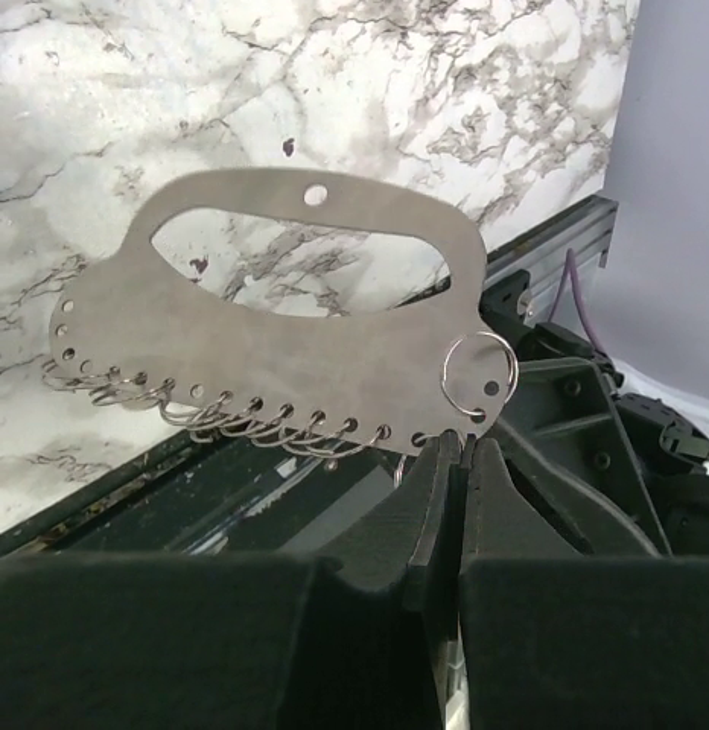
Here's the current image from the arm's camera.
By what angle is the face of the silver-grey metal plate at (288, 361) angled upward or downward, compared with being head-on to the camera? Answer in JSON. {"direction": "up", "degrees": 13}
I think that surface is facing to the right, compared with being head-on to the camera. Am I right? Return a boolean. False
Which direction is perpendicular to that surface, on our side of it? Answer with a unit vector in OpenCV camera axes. x=-0.44, y=-0.18, z=-0.88
